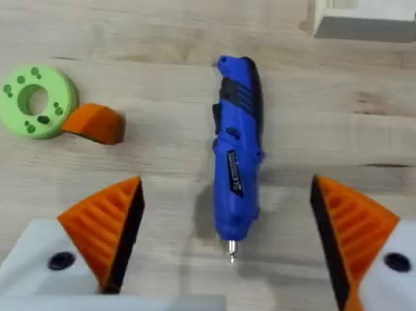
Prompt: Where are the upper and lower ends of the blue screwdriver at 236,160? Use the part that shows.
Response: 239,56 and 234,262

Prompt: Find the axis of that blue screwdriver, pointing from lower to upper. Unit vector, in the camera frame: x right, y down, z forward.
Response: x=0.04, y=-0.99, z=0.16

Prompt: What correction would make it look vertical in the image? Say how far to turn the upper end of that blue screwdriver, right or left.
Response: turn it left by 2 degrees

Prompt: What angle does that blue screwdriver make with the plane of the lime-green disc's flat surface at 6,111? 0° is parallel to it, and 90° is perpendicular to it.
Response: 3 degrees

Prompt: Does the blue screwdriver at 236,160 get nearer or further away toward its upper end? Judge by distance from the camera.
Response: further away

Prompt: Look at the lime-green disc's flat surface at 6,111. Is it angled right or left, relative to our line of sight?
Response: left

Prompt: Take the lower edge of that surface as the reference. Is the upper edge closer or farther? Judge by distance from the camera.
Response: farther

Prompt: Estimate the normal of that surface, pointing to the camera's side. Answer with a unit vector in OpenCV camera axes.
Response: x=-0.08, y=-0.11, z=-0.99

